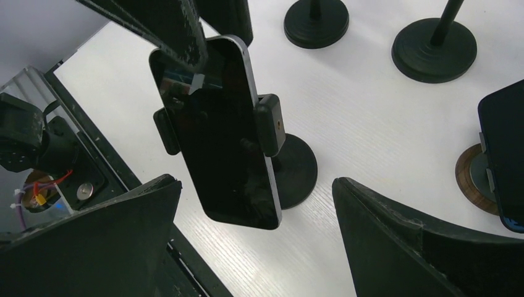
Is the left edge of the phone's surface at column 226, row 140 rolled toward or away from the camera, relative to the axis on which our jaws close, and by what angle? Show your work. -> Normal (right, down, forward): (-0.34, 0.51, -0.79)
Line between the fingertips: (1.00, 0.01, 0.01)
Result: away from the camera by 20 degrees
